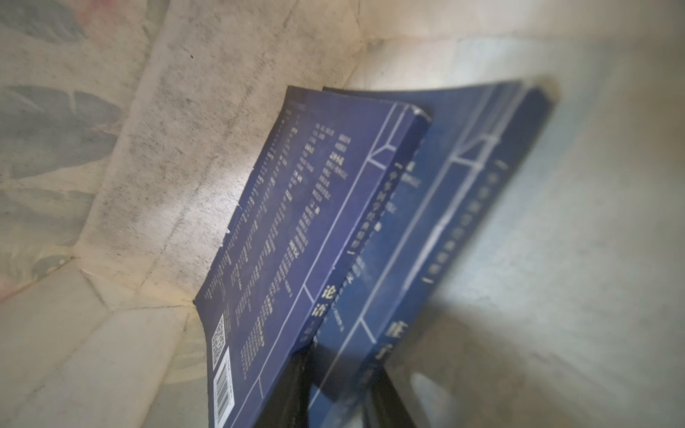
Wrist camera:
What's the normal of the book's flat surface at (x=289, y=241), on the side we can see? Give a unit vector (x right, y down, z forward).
x=-0.69, y=-0.27, z=-0.67

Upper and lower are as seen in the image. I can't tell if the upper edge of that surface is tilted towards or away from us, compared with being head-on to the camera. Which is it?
Away.

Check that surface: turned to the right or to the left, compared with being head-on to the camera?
Left.

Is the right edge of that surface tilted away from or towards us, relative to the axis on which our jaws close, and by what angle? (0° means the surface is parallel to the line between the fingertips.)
Towards by 45 deg.

